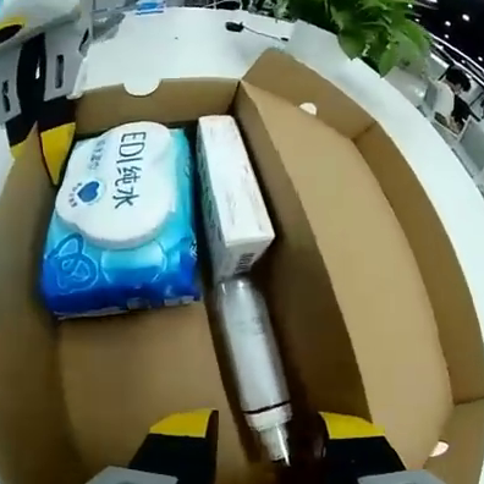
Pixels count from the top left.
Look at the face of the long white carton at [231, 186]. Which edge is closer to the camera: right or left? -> left
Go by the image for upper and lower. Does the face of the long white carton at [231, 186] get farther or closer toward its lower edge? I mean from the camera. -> closer
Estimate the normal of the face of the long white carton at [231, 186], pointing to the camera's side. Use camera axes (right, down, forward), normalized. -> [0.17, -0.51, -0.84]
